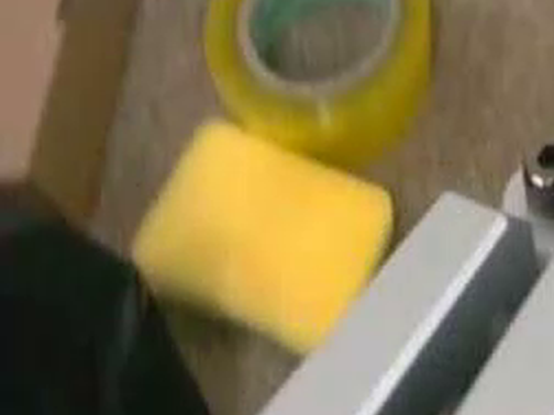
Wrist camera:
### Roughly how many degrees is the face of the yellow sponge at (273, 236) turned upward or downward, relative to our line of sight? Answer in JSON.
{"direction": "up", "degrees": 18}

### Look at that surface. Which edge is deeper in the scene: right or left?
The left edge.

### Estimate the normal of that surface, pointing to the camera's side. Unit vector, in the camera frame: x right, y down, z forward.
[-0.24, -0.32, -0.92]

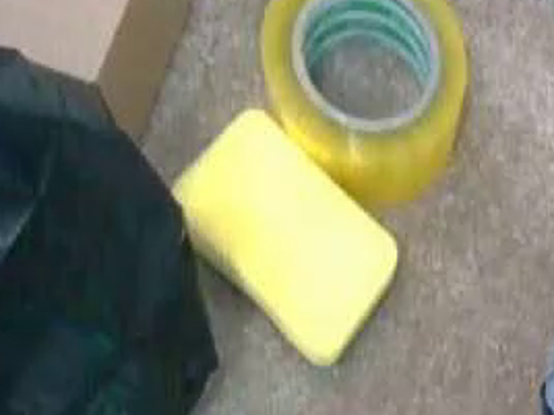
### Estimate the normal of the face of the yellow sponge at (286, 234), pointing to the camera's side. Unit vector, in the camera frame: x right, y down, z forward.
[-0.12, -0.38, -0.92]

